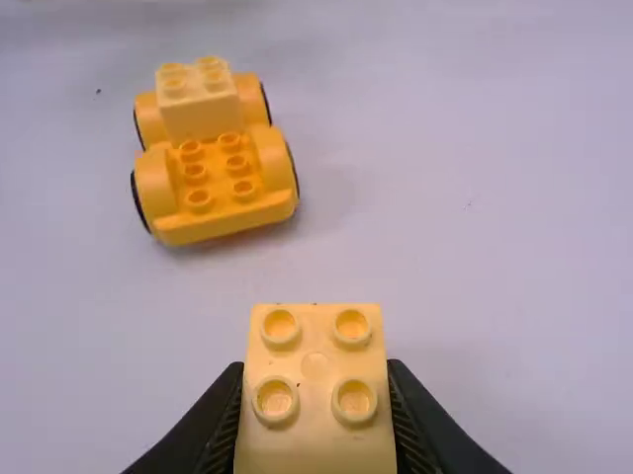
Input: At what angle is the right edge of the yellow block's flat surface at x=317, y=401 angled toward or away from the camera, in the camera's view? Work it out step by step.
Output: Normal (right, down, forward): x=-0.01, y=-0.59, z=-0.81
Result: 0°
